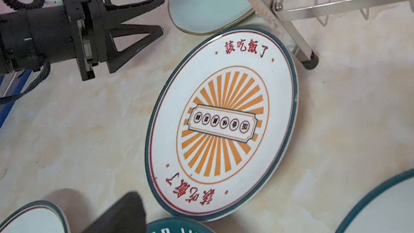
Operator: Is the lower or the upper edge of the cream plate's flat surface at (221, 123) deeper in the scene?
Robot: The upper edge.
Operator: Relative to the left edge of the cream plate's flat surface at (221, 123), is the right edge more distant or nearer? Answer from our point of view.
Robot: Nearer.
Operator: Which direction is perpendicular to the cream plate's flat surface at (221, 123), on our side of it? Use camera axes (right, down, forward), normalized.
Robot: [-0.63, -0.35, -0.69]
